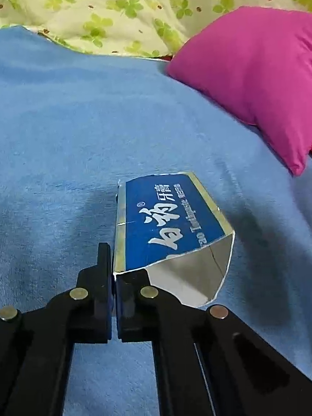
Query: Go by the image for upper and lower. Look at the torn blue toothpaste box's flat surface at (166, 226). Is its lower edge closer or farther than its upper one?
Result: closer
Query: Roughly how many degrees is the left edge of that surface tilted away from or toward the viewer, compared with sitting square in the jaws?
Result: 10° away
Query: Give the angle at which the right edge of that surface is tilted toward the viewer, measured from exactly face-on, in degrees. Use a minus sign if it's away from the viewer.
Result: 2
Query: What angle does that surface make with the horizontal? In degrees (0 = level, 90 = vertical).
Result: 26°
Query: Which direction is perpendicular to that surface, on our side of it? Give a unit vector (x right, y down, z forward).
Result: x=-0.05, y=-0.83, z=-0.56
